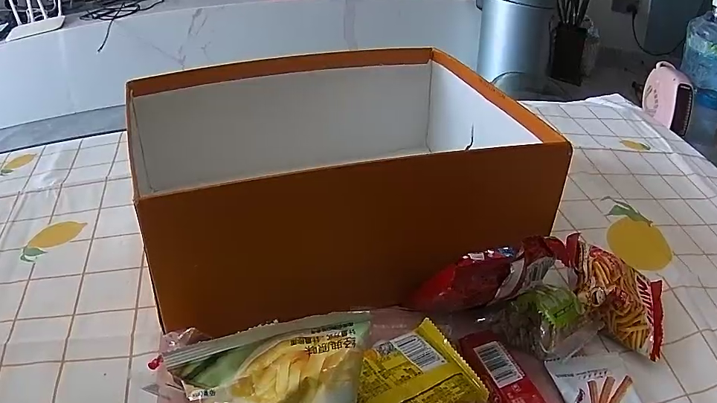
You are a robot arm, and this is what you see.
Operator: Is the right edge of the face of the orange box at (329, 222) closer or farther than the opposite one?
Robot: farther
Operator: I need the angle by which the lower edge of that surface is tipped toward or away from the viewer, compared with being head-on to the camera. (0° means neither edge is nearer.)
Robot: 35 deg away from the viewer
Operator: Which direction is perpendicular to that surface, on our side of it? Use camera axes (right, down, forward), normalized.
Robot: x=0.35, y=0.52, z=-0.78
